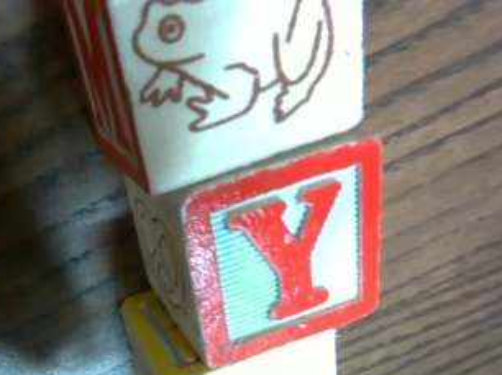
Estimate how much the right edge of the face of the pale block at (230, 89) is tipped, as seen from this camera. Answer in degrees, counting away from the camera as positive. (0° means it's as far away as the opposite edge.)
26
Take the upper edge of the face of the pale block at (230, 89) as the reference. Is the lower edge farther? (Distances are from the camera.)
Yes.
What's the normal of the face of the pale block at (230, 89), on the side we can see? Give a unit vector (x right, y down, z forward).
x=0.46, y=0.29, z=-0.84
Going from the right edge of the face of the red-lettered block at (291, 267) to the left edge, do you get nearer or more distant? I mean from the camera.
Nearer.
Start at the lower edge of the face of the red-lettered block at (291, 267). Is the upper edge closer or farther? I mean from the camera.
Closer.
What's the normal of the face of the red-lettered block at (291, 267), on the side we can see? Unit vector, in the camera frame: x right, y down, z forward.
x=0.45, y=0.30, z=-0.84
